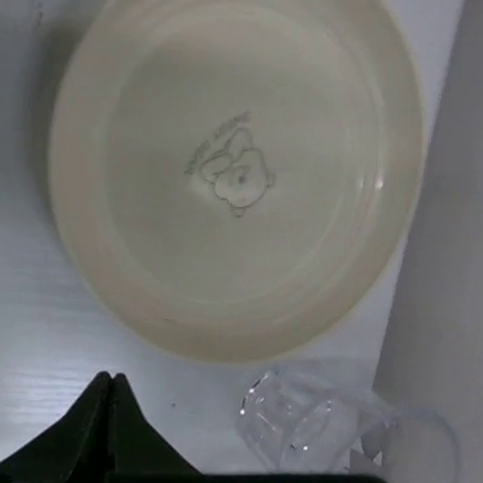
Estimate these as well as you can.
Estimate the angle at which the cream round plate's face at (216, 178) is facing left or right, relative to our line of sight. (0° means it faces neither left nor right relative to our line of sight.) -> Right by 24 degrees
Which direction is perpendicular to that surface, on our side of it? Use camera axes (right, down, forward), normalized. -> x=0.45, y=0.17, z=-0.88
